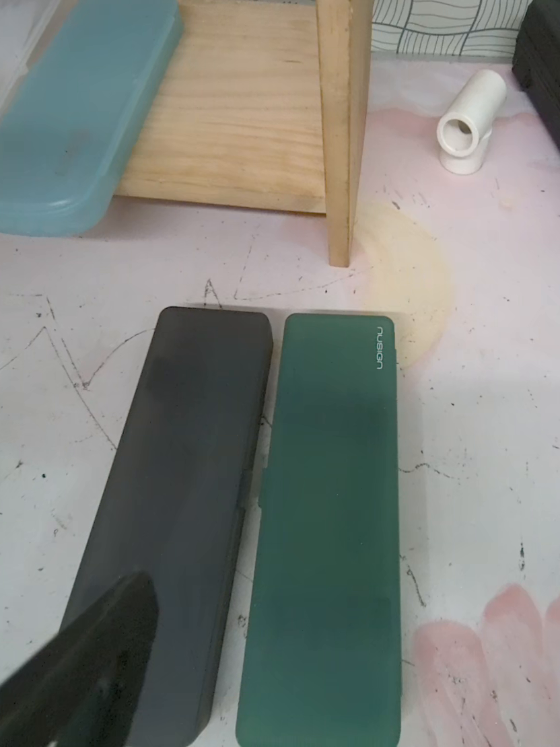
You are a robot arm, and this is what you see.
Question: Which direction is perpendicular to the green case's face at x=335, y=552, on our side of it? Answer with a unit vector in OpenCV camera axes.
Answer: (-0.14, -0.45, -0.88)

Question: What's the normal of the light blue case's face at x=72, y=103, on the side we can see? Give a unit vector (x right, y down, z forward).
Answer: (-0.13, -0.43, -0.89)

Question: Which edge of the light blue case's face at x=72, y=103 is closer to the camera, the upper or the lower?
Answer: lower

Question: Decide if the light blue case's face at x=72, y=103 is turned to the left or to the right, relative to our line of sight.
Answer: left

